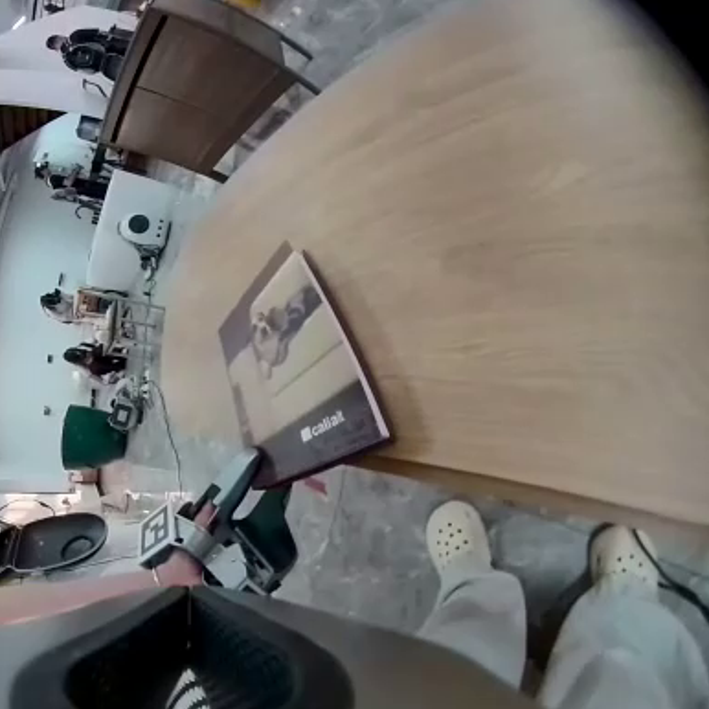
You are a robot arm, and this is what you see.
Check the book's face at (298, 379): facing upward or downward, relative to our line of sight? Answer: up
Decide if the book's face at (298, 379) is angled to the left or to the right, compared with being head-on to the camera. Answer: left
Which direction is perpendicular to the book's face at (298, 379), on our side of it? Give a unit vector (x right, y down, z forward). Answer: [-0.53, -0.21, -0.83]
